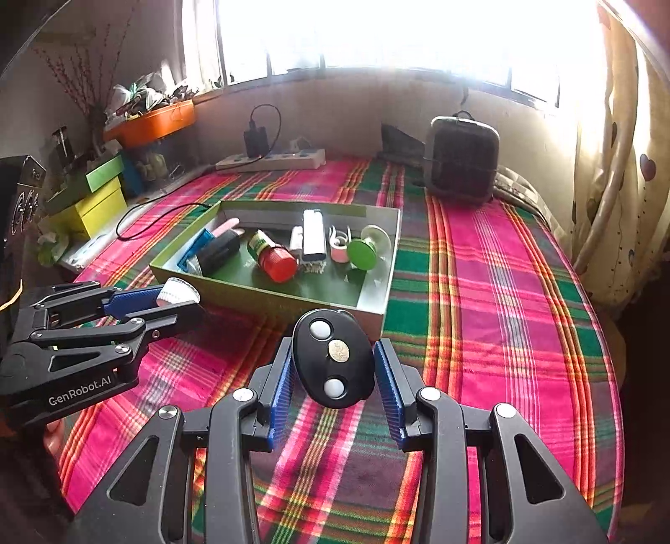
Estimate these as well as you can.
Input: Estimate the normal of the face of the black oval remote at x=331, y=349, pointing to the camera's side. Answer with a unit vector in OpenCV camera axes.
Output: x=0.24, y=-0.59, z=-0.77
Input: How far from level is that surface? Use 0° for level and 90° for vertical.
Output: 20°.
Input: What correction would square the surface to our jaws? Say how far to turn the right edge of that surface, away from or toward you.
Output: Turn it toward me by 14°.
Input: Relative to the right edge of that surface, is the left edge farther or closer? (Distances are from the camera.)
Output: Closer.
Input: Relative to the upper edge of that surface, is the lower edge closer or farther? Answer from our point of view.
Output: Closer.
